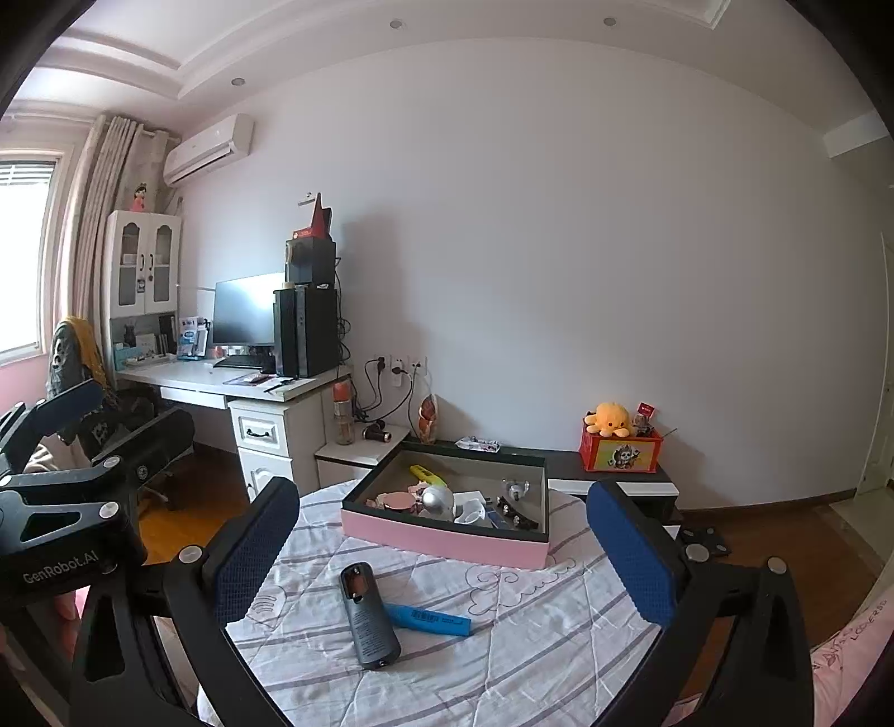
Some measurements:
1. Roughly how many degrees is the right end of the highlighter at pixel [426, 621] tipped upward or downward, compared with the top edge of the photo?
Downward by 11°
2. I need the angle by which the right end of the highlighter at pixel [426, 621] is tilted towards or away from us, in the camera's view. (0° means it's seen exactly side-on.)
Towards us by 5°
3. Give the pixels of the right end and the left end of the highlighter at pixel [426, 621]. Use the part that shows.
[471, 628] and [382, 610]
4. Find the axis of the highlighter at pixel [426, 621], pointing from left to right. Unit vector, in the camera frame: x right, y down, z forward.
(0.98, 0.11, -0.15)
